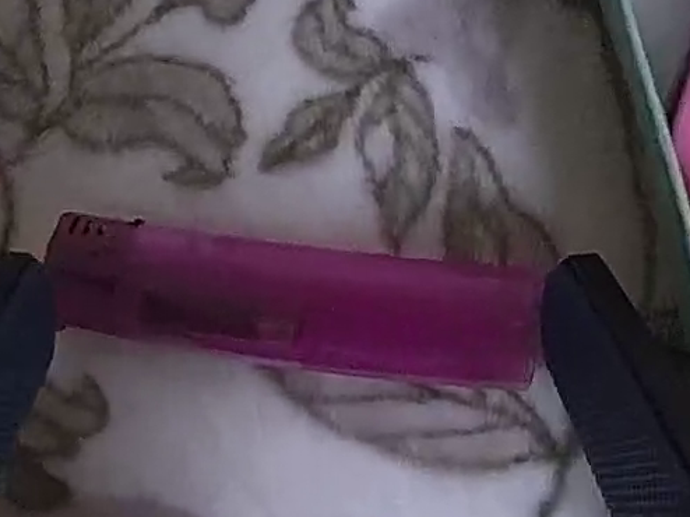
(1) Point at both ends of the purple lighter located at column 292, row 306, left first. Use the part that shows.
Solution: column 45, row 261 and column 541, row 336
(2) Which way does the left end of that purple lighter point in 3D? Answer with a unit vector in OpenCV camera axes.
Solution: x=-0.98, y=-0.13, z=0.13
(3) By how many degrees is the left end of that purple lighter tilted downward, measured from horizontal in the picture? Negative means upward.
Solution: -9
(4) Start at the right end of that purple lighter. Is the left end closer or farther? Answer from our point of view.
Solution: Farther
